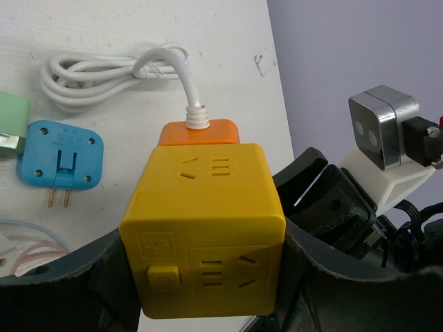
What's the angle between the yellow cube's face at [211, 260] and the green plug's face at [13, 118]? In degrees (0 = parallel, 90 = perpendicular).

60°

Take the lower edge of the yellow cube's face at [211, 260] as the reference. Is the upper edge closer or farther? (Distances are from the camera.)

closer

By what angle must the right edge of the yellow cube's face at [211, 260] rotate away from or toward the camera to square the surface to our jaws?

turn it 2° toward the camera

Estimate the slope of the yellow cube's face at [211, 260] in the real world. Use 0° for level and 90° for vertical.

56°

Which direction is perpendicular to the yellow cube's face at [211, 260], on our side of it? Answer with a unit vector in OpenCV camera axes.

x=0.02, y=0.42, z=-0.91

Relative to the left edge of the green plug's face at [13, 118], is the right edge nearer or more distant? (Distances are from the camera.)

more distant

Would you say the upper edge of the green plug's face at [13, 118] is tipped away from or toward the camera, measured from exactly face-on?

away from the camera

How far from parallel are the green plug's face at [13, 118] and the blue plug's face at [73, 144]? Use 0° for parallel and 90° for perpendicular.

4°

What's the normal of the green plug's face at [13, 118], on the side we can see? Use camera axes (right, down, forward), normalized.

x=0.79, y=-0.15, z=-0.60

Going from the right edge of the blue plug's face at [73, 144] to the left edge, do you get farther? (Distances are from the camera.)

nope

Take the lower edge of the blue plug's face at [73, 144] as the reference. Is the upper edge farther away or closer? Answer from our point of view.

farther away

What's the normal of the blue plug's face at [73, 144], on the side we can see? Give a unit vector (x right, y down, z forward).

x=0.76, y=-0.10, z=-0.64

